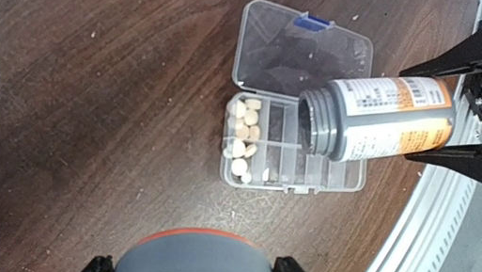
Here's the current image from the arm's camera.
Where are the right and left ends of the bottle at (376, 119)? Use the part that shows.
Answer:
(454, 111) and (298, 126)
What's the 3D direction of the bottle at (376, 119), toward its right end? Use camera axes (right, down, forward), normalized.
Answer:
[1.00, -0.07, -0.01]
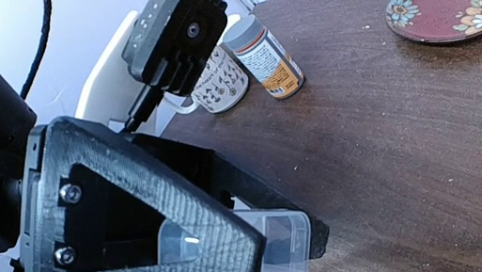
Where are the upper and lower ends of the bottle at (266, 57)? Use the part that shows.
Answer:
(236, 23) and (293, 93)
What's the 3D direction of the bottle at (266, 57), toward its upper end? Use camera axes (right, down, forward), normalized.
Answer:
[-0.59, -0.62, -0.52]
